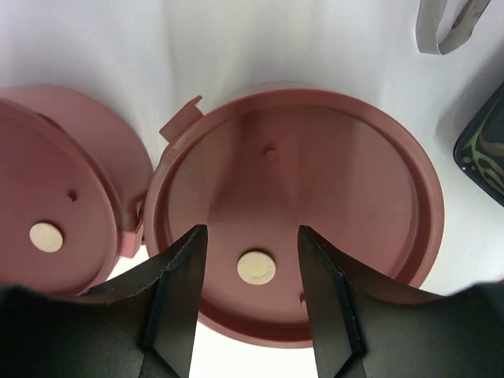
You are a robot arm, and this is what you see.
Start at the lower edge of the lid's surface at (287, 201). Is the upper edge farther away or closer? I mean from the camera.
closer
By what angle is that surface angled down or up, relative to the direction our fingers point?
24° up
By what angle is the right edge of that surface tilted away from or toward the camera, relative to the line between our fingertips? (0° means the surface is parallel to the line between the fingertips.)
2° toward the camera
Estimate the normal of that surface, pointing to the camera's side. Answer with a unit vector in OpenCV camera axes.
(-0.04, 0.42, -0.91)
